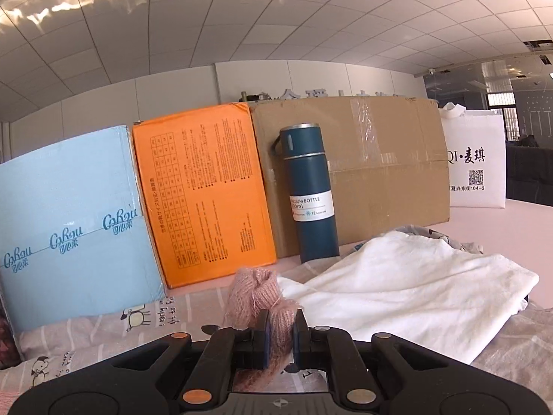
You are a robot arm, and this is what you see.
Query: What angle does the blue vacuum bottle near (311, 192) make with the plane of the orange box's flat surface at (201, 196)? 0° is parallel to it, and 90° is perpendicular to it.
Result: 2°
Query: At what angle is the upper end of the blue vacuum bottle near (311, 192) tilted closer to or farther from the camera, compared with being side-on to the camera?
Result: 7° closer
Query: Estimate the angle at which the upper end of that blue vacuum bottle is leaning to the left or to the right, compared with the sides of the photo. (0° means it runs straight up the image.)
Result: 8° left
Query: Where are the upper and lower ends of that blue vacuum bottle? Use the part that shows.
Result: (301, 123) and (319, 260)
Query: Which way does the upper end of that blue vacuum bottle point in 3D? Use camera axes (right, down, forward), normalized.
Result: x=-0.15, y=-0.98, z=-0.16
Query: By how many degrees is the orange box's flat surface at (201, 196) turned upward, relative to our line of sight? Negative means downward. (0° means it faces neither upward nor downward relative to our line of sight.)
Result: -3
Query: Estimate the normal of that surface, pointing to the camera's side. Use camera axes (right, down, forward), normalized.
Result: x=0.23, y=0.09, z=-0.97
